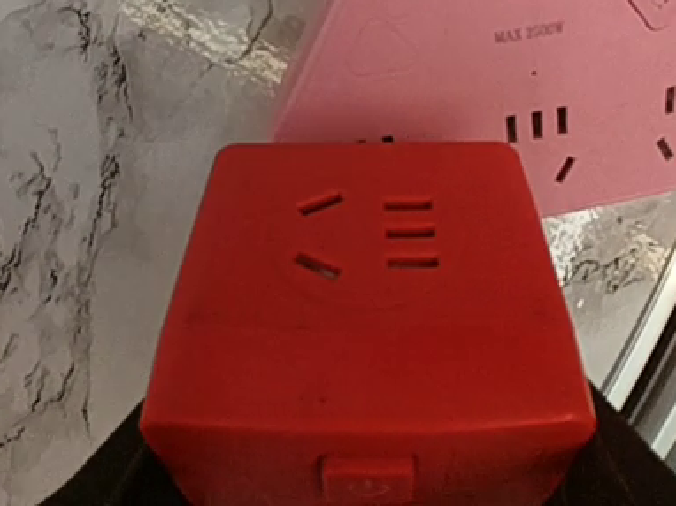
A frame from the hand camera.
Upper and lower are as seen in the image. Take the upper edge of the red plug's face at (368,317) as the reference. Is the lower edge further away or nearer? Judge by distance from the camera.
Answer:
Nearer.
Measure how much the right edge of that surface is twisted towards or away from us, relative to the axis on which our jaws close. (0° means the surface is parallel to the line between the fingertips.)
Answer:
Away from us by 1 deg.
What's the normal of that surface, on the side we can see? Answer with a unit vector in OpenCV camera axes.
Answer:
x=-0.03, y=-0.69, z=-0.73
